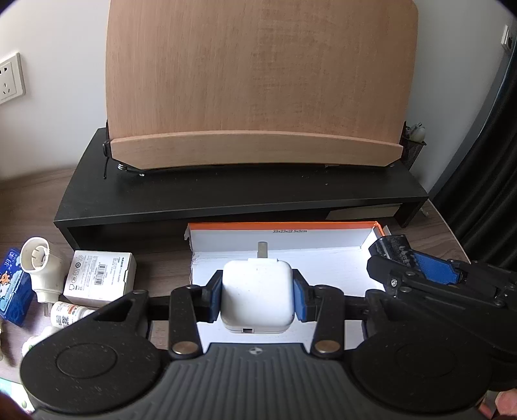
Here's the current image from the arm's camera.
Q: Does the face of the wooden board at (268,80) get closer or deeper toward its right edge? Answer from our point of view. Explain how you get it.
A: Normal (right, down, forward): (0.25, 0.52, -0.82)
Result: deeper
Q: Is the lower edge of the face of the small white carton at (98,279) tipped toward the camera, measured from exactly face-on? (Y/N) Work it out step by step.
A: Normal (right, down, forward): (0.15, -0.68, -0.72)
Result: Y
